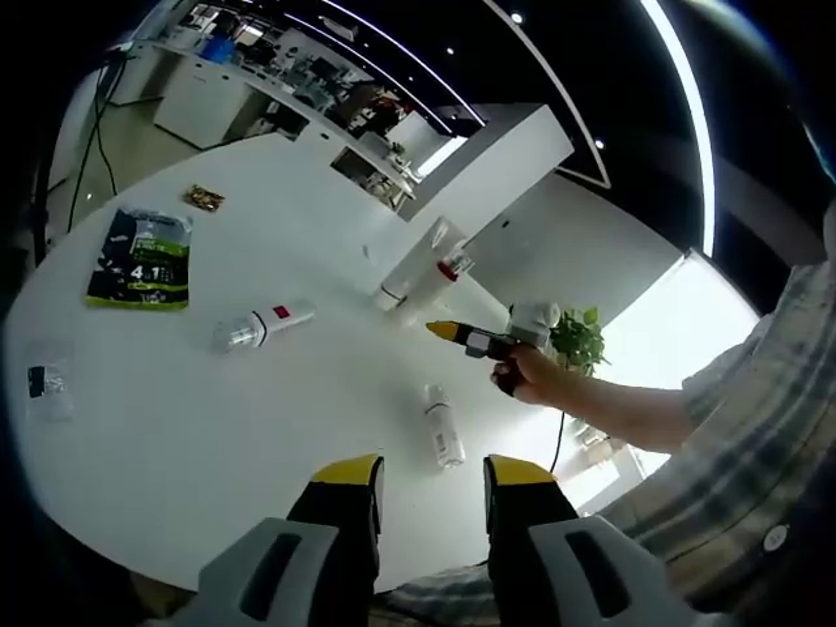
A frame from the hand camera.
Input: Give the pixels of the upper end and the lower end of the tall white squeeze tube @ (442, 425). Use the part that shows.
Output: (431, 384) and (452, 467)
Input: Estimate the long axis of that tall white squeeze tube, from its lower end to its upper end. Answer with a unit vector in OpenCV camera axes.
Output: x=-0.15, y=-0.58, z=0.80
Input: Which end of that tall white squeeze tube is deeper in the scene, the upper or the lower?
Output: upper
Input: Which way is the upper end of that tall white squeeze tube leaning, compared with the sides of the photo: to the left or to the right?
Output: left
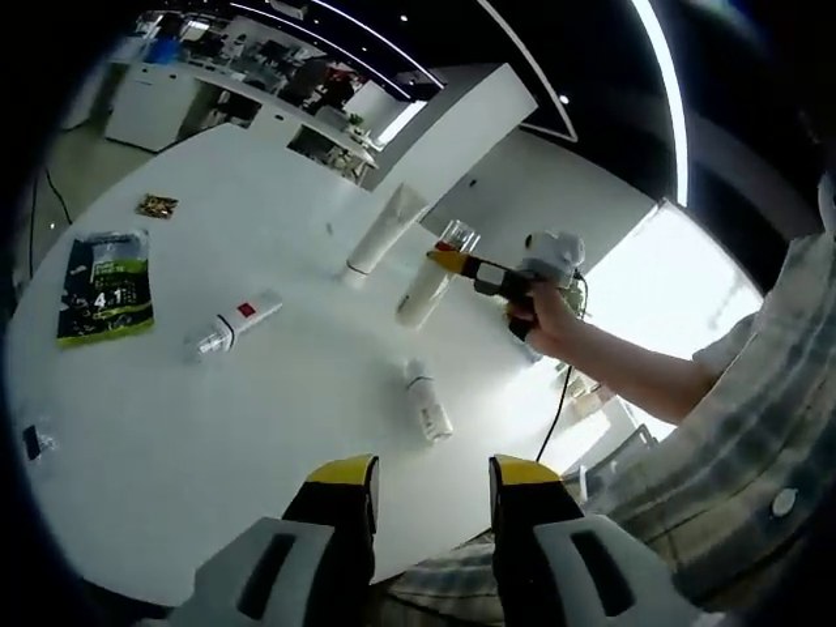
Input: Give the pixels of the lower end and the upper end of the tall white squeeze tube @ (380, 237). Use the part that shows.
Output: (345, 284) and (416, 192)
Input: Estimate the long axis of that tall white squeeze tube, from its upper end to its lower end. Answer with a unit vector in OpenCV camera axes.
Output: x=-0.62, y=0.69, z=0.37
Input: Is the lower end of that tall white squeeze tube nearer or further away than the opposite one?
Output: further away
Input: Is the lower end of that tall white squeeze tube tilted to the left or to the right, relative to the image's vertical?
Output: left
